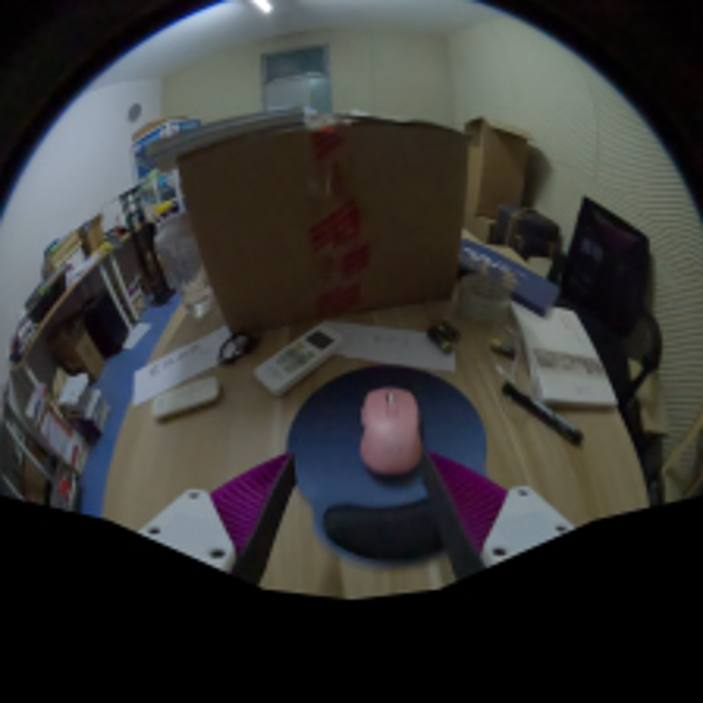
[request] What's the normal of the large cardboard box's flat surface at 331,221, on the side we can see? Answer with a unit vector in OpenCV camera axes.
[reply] (0.23, 0.68, -0.70)
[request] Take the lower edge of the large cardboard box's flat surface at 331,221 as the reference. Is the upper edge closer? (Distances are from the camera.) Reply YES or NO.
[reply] YES
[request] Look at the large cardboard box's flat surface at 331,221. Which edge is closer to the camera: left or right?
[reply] left
